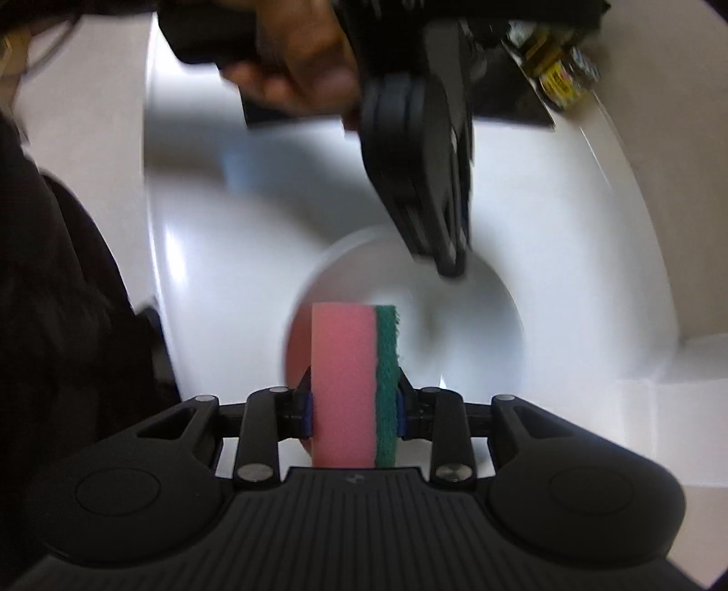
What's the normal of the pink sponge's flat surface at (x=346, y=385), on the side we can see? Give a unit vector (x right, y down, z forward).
x=0.05, y=-0.26, z=-0.97
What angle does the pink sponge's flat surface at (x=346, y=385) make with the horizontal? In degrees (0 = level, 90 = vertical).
13°
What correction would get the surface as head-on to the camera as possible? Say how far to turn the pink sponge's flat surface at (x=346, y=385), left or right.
0°
